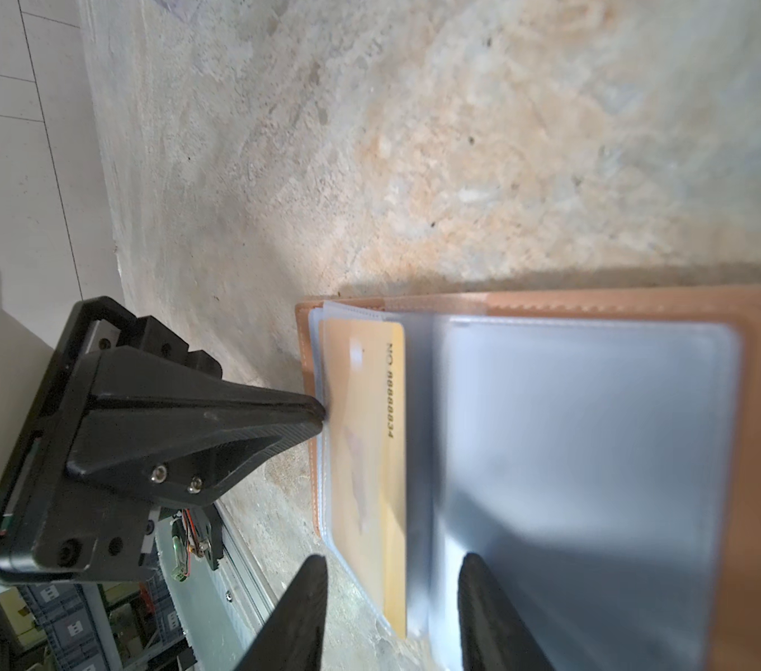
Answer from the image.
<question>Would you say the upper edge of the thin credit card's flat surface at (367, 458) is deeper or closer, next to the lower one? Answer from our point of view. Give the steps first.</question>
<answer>Normal (right, down, forward): [-0.85, 0.08, -0.53]
Result: closer</answer>
